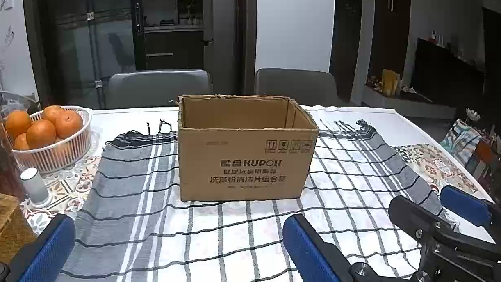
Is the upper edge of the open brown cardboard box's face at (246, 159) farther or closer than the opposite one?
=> Closer
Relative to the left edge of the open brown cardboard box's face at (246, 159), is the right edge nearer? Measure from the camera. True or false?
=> False
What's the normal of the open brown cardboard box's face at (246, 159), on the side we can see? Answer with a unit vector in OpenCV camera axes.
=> x=0.18, y=0.51, z=-0.84
